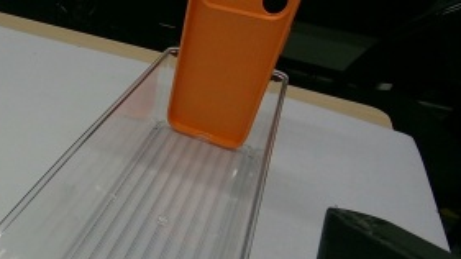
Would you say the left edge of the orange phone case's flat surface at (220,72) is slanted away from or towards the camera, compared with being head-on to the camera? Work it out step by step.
Normal (right, down, forward): (-0.21, 0.44, -0.88)
Result: Away from the camera

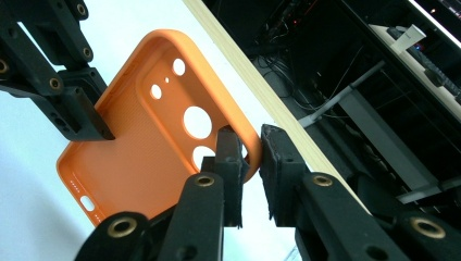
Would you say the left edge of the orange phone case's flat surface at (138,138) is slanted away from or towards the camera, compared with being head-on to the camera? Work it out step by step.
Normal (right, down, forward): (-0.34, 0.32, -0.89)
Result: Away from the camera

